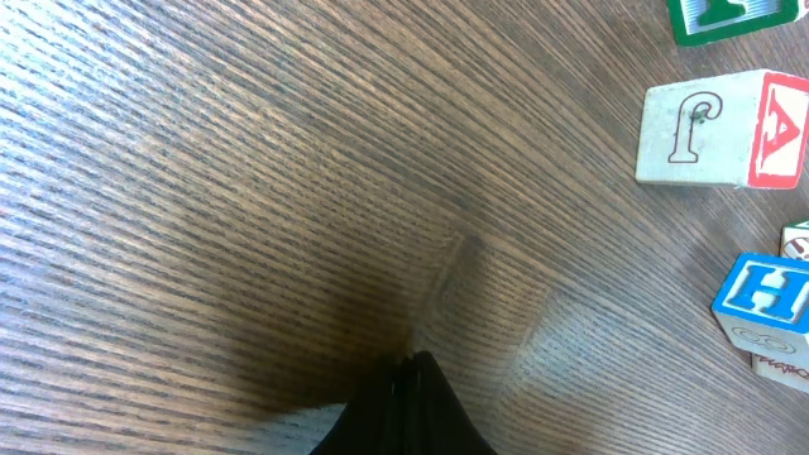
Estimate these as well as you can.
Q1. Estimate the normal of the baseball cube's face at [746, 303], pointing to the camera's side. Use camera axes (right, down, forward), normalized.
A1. x=-0.66, y=-0.61, z=-0.44

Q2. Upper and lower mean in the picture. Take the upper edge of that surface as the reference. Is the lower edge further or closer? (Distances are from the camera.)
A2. closer

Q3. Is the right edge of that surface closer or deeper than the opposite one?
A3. closer

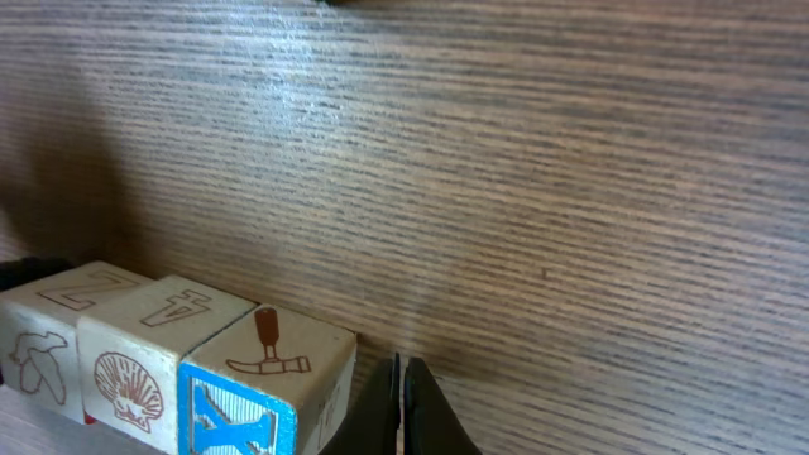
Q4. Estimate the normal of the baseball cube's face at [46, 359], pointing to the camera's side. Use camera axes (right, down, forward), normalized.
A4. x=-0.33, y=0.23, z=-0.92

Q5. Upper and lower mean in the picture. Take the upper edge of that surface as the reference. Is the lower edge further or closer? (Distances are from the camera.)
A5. further

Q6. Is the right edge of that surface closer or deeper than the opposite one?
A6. closer

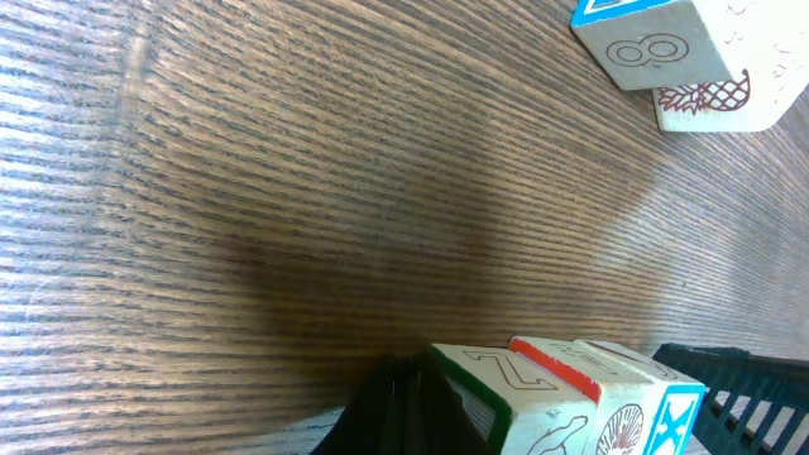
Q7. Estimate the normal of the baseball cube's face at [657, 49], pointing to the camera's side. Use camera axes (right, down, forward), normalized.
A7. x=-0.41, y=0.91, z=-0.07

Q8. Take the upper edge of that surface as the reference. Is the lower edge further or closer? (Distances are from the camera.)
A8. further

